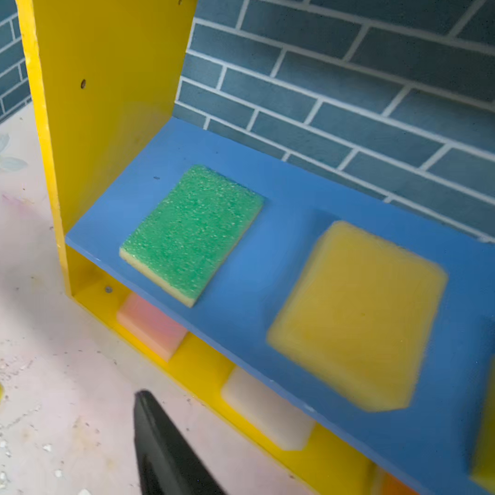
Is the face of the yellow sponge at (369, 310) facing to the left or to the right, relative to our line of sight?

To the right

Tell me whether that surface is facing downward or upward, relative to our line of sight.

Upward

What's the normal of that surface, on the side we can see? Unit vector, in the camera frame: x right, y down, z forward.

[0.31, -0.54, -0.78]

